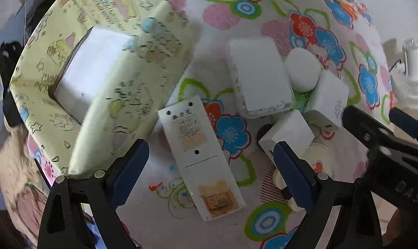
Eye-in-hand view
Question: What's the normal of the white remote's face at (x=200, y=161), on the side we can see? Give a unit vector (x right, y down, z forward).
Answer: x=-0.01, y=-0.12, z=-0.99

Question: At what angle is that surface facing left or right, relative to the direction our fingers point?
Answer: 1 degree left

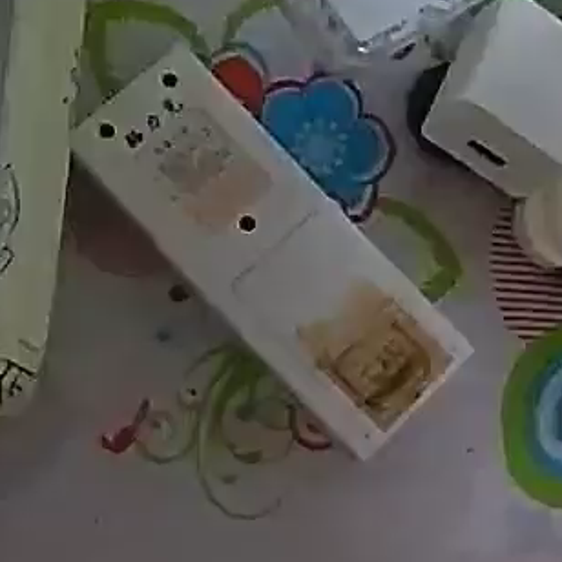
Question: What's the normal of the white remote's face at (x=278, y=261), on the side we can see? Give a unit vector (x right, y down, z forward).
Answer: x=0.21, y=-0.13, z=-0.97

